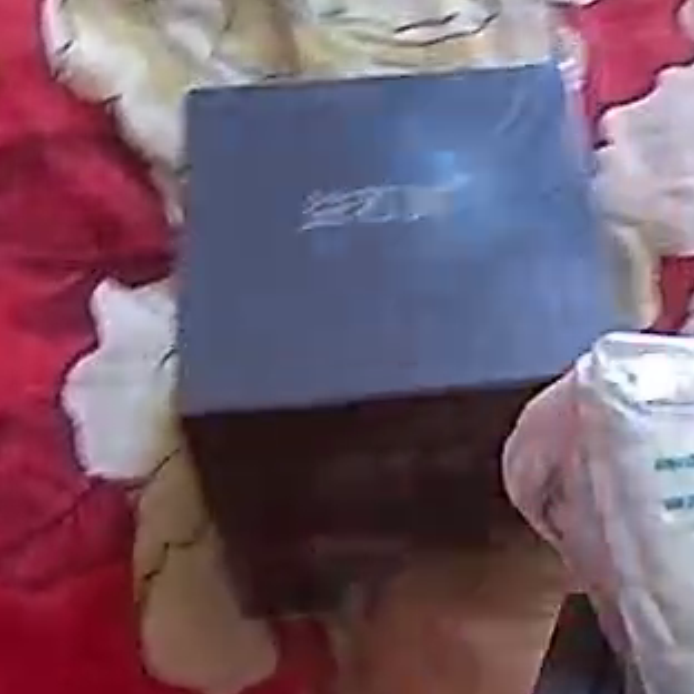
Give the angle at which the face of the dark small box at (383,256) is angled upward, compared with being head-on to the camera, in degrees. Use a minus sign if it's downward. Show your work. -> Normal (right, down, forward): (-0.07, -0.57, -0.82)
Result: 39
